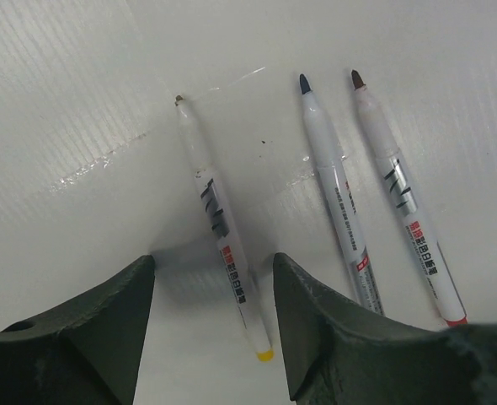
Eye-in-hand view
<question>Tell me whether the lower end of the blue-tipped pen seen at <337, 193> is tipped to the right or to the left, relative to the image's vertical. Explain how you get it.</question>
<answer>Ends: lower <374, 316>; upper <301, 74>
Result: to the right</answer>
